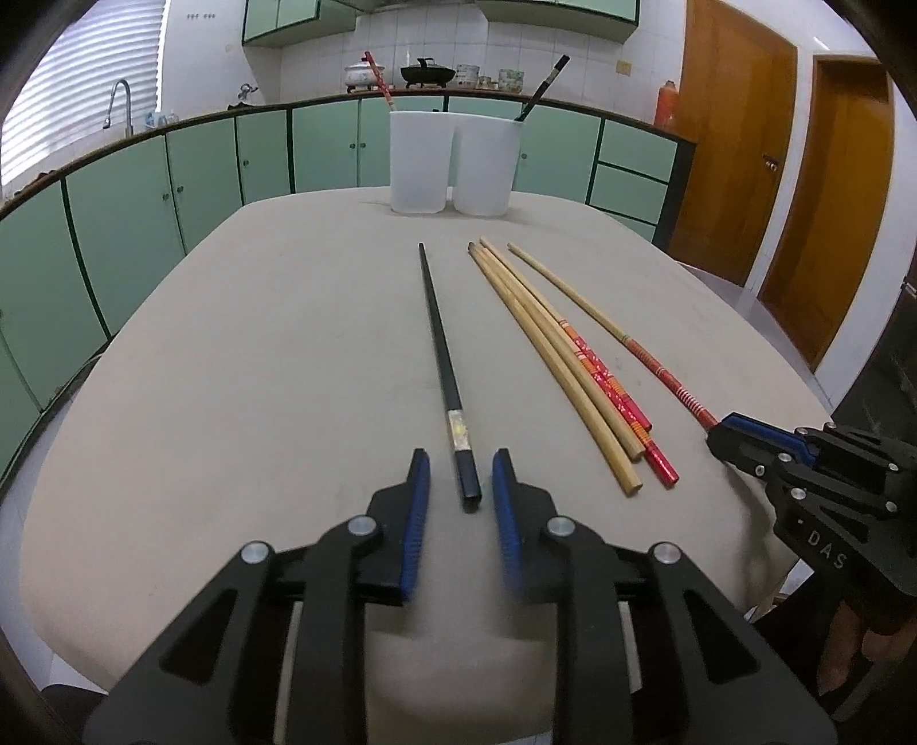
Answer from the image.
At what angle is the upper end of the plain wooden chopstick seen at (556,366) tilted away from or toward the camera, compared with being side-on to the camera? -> Away by 48°.
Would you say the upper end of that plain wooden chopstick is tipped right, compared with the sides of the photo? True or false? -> False.
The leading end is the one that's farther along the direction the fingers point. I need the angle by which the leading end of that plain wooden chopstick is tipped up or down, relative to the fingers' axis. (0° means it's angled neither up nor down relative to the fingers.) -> Up by 27°.
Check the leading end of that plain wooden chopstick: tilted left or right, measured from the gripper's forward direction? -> Left.
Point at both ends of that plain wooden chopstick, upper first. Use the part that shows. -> (467,245) and (636,491)
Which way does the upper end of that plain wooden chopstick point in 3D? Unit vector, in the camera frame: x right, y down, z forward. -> (-0.26, -0.65, 0.72)
